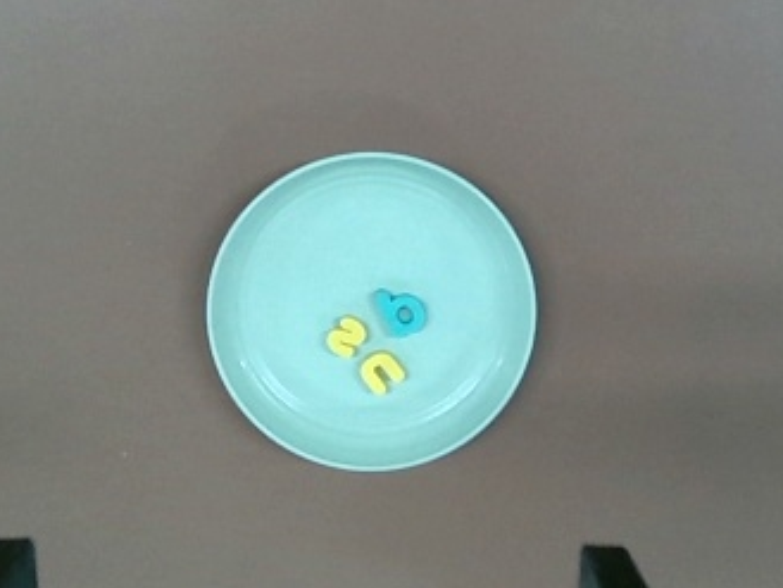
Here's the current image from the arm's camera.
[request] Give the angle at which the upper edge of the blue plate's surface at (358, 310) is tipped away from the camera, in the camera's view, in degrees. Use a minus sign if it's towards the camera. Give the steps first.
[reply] Normal (right, down, forward): [0.02, 0.23, -0.97]
Result: -14
